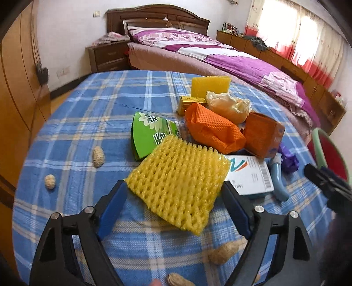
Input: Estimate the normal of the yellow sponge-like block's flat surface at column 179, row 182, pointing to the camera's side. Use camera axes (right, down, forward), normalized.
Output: [-0.07, -0.62, -0.79]
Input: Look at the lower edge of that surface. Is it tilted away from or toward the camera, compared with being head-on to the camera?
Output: toward the camera
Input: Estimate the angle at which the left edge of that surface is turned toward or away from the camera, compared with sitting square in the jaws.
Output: 5° away from the camera
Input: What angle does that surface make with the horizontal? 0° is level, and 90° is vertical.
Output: 12°
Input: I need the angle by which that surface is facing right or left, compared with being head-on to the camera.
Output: 3° left
